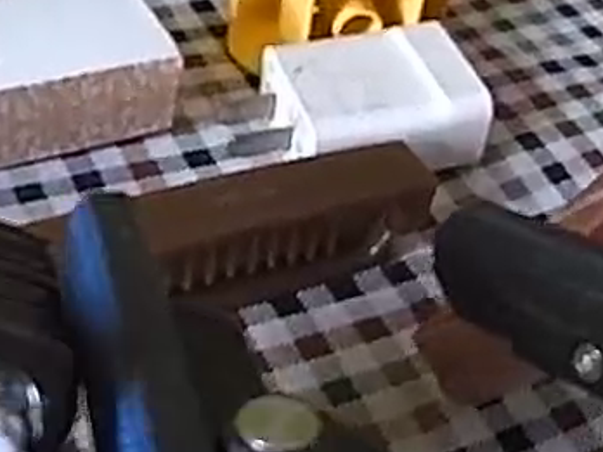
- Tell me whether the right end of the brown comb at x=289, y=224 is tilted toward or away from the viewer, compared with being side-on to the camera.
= away from the viewer
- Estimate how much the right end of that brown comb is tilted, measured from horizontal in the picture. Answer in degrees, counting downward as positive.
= -16
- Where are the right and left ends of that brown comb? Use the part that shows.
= x=434, y=180 and x=142, y=264
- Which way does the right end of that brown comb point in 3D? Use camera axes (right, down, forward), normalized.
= [0.87, -0.24, 0.44]
